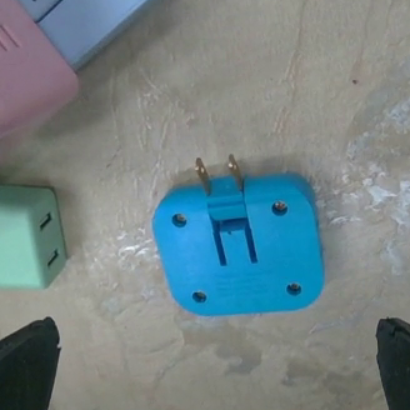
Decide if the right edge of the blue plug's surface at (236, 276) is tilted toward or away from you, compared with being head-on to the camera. toward
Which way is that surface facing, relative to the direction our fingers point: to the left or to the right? left
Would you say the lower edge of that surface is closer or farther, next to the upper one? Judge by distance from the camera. farther
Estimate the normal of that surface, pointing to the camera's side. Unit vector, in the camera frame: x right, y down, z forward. x=-0.21, y=0.40, z=-0.89
